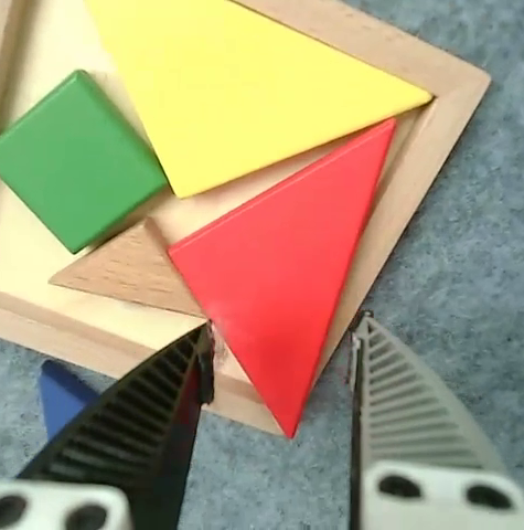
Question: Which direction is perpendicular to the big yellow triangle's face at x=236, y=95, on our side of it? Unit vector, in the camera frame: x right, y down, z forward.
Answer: x=0.03, y=0.35, z=-0.93

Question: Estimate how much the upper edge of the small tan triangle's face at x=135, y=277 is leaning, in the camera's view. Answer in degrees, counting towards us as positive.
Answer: 26

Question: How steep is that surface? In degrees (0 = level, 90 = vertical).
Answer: 2 deg

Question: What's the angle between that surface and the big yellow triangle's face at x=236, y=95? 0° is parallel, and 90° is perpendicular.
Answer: 3 deg

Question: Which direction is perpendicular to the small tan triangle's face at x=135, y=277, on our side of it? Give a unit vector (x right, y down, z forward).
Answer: x=0.00, y=0.40, z=-0.92

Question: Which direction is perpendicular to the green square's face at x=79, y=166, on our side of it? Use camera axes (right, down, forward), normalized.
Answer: x=0.01, y=0.37, z=-0.93

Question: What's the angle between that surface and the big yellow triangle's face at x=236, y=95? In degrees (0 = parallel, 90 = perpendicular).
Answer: 1 deg

